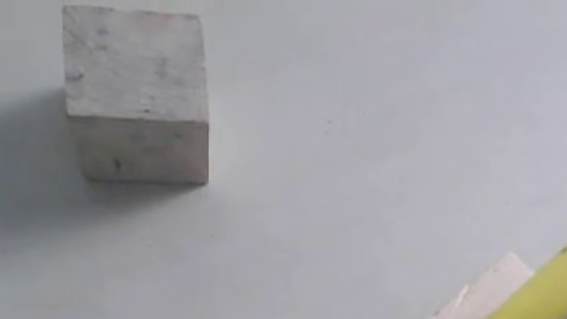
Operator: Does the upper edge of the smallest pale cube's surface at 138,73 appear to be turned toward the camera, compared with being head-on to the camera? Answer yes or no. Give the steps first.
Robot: Normal (right, down, forward): x=0.09, y=-0.49, z=-0.86
Result: No.
